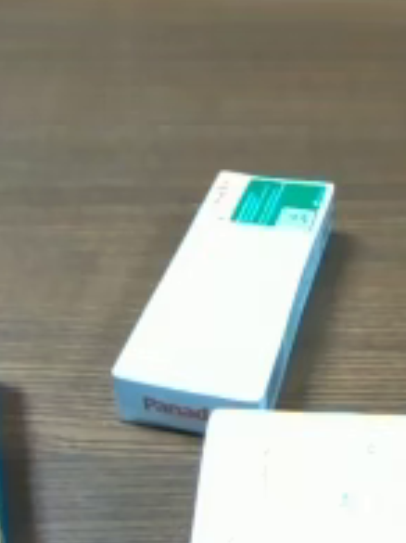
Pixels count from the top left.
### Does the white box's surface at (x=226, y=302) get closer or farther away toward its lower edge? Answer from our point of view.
closer

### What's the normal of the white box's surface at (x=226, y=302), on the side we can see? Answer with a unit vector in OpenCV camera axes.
(-0.06, -0.76, -0.65)

